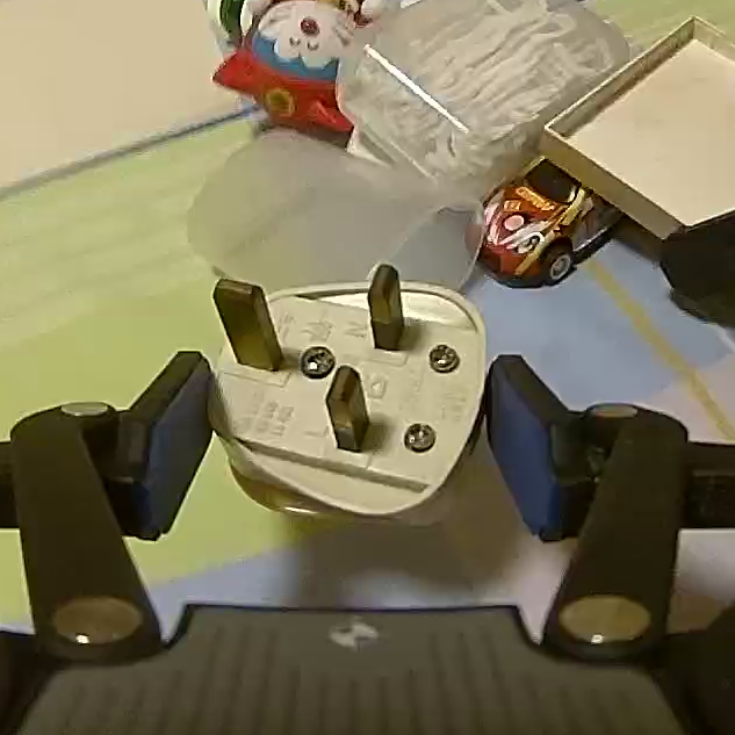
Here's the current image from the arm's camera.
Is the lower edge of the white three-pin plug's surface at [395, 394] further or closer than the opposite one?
closer

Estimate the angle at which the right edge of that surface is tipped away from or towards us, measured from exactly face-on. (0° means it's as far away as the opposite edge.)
towards by 5°

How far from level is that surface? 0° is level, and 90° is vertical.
7°

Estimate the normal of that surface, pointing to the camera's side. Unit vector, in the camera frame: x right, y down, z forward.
[-0.10, -0.49, -0.87]

